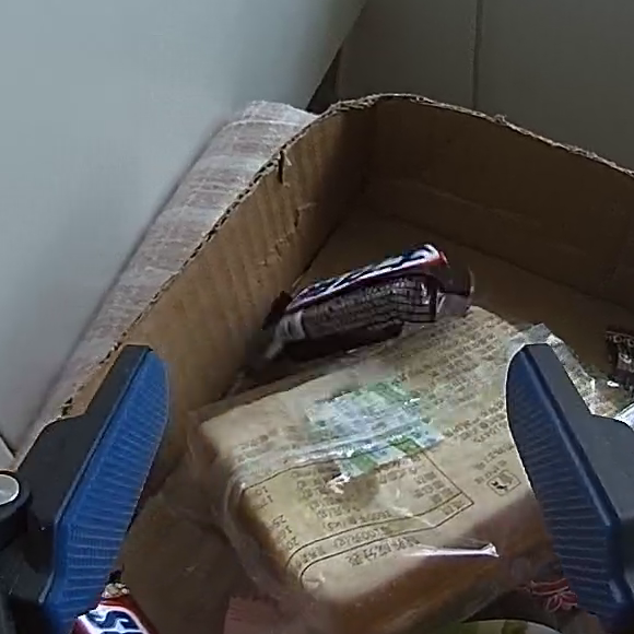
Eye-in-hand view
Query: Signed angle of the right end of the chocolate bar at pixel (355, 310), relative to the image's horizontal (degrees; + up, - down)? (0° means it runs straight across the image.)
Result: 20
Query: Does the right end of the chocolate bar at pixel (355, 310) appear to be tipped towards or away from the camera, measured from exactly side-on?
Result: Towards.
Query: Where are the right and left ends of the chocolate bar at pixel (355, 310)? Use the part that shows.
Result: (466, 267) and (244, 350)
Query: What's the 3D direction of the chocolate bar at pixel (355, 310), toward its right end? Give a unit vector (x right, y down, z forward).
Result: (0.85, -0.32, -0.43)
